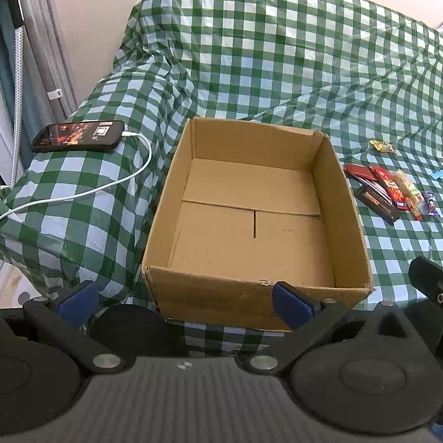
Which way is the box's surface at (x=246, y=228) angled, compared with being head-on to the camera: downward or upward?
Upward
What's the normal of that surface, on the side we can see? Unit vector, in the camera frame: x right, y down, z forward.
[0.06, -0.63, -0.78]
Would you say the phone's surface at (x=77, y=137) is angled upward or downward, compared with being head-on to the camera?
Upward
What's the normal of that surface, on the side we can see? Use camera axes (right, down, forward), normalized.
[0.15, -0.63, -0.76]
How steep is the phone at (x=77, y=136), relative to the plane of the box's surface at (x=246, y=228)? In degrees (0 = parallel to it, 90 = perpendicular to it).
5°
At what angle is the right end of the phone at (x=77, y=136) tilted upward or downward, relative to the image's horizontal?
3° upward
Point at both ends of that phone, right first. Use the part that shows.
(x=124, y=135) and (x=31, y=139)
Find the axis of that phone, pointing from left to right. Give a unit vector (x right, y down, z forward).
[0.99, 0.03, 0.17]
